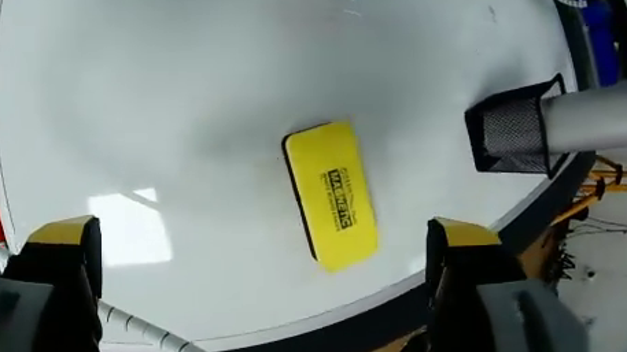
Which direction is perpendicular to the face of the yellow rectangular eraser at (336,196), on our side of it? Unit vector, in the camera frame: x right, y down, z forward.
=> x=0.31, y=0.09, z=-0.95
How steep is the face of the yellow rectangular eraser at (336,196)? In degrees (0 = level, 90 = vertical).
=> 1°
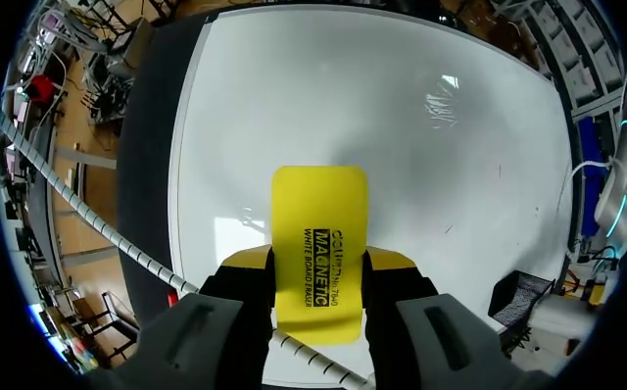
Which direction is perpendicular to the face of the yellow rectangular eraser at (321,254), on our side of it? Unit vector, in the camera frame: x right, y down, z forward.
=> x=-0.01, y=0.02, z=-1.00
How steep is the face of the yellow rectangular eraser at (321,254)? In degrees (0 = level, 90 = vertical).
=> 1°
